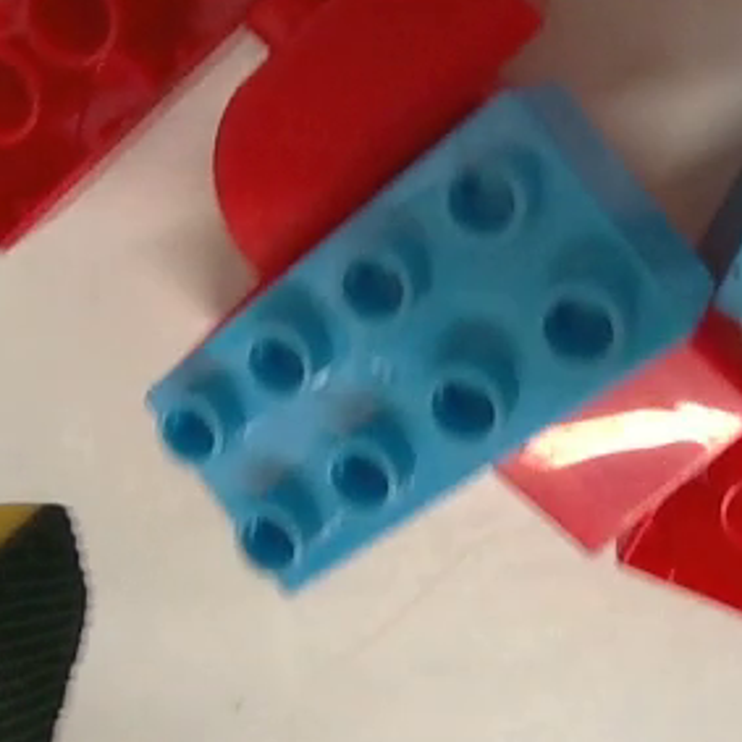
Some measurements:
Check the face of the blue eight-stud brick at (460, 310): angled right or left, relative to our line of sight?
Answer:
left
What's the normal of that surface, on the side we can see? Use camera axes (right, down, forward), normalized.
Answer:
[-0.40, 0.36, -0.84]
